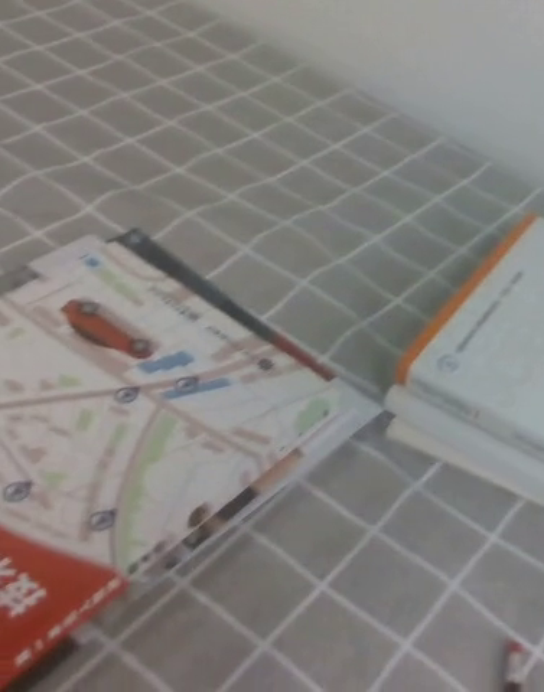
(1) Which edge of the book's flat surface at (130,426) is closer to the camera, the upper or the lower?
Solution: the lower edge
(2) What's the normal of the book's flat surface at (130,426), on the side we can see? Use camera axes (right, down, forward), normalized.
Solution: x=0.06, y=-0.72, z=-0.69
